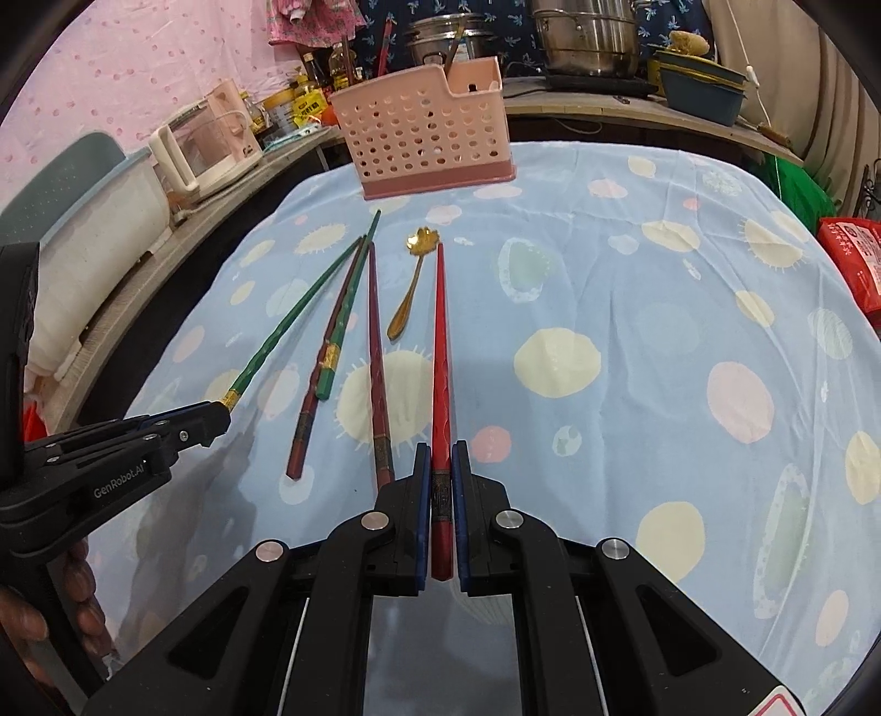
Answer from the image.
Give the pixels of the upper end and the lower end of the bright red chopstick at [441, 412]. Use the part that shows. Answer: [440, 243] and [442, 580]
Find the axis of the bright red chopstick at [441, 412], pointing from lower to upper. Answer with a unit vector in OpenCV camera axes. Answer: (0.00, -0.61, 0.79)
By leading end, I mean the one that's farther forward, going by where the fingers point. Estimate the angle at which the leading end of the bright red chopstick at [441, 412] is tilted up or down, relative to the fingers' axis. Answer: 25 degrees up.
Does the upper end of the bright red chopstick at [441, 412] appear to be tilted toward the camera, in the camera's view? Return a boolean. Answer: False
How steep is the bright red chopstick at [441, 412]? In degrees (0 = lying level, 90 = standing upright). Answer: 12 degrees.
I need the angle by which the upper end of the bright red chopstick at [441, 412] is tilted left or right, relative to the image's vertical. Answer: 0 degrees.
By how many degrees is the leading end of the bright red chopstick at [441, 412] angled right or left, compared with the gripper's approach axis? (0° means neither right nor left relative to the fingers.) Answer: 1 degree left.
